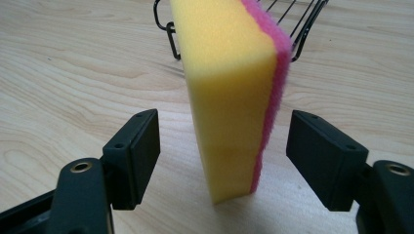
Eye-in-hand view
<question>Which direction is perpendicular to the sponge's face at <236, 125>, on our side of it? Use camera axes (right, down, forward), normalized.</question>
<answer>x=0.21, y=0.76, z=-0.62</answer>
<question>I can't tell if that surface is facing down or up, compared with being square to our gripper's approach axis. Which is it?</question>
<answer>Down.</answer>
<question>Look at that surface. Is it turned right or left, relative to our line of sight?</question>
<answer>Right.</answer>
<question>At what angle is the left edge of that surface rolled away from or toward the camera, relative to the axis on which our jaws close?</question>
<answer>12 degrees toward.</answer>
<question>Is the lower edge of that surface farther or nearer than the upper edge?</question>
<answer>Farther.</answer>
